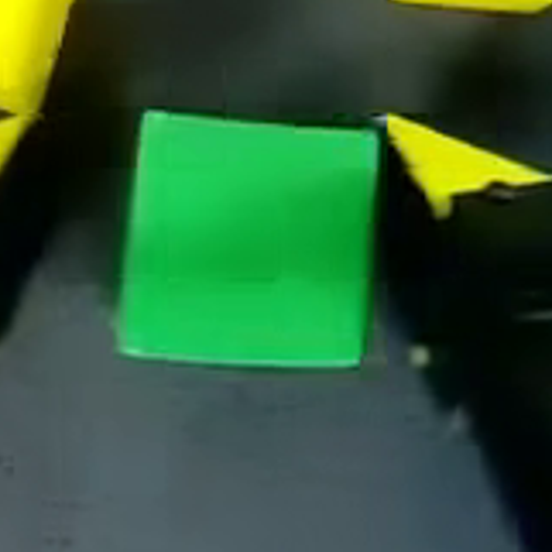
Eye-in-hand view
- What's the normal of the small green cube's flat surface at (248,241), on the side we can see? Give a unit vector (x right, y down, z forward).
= [0.17, 0.10, -0.98]
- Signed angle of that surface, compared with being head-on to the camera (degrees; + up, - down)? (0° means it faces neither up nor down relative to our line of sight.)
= -3
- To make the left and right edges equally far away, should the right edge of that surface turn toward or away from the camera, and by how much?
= Turn it toward the camera by 8 degrees
